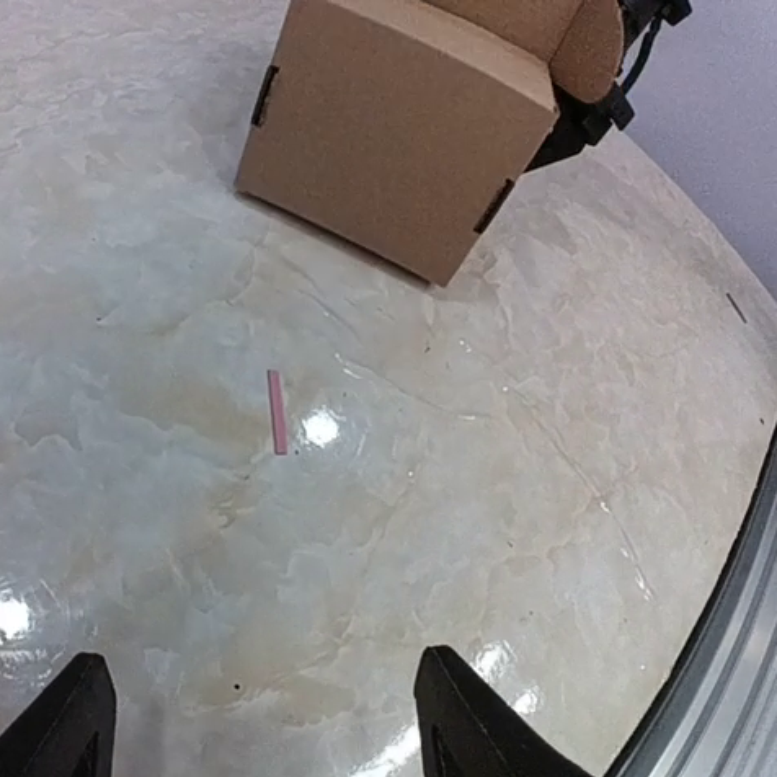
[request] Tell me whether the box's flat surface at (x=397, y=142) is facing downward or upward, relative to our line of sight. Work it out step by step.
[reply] Normal (right, down, forward): [-0.22, 0.72, -0.66]
Result: Down.
